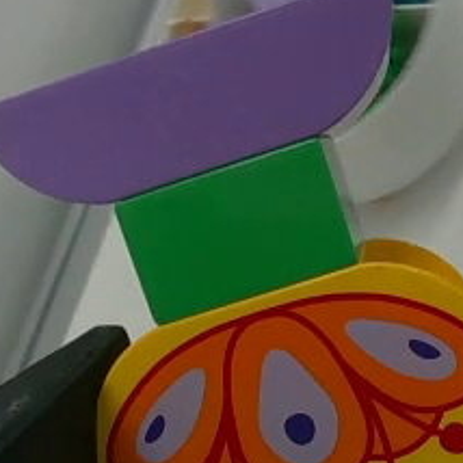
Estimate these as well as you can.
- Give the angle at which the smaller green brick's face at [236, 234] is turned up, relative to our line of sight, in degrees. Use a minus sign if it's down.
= -7
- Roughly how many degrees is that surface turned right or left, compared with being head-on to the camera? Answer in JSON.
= {"direction": "left", "degrees": 6}
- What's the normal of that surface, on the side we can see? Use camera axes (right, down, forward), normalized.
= (-0.11, 0.12, -0.99)
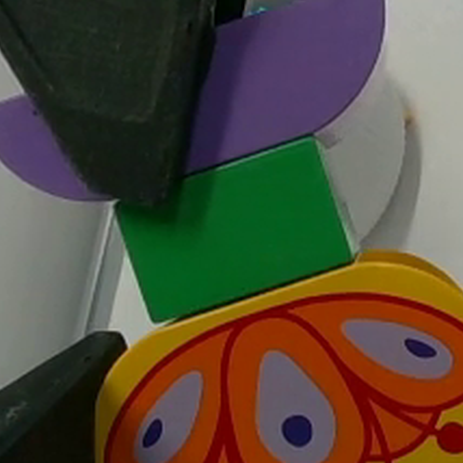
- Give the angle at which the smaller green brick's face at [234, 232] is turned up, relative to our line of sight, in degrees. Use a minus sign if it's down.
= 1
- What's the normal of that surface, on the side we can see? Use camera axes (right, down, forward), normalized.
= (-0.19, -0.02, -0.98)
